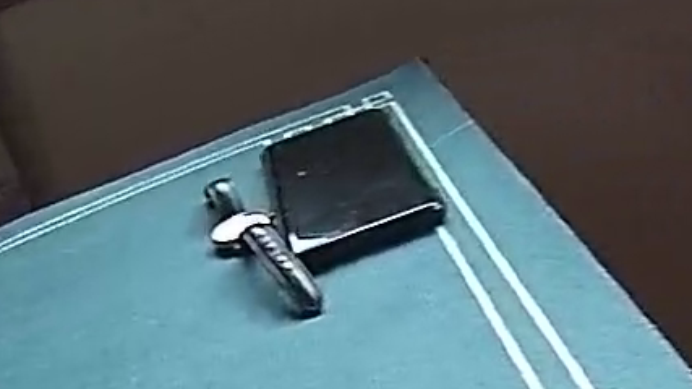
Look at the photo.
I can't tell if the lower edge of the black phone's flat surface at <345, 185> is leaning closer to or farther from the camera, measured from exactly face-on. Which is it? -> Closer
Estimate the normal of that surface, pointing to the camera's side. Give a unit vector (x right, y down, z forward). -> x=-0.29, y=-0.88, z=-0.38
